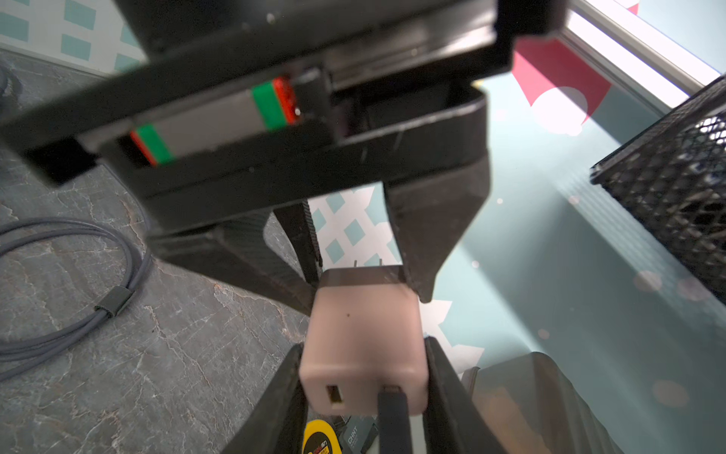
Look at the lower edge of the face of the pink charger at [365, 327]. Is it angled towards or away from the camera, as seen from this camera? Towards.
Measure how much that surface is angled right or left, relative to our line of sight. 5 deg left.
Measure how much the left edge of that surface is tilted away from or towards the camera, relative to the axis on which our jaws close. 6 deg away.
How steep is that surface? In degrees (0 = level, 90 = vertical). 45 deg.
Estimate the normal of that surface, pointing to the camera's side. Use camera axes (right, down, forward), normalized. x=-0.09, y=-0.77, z=-0.63
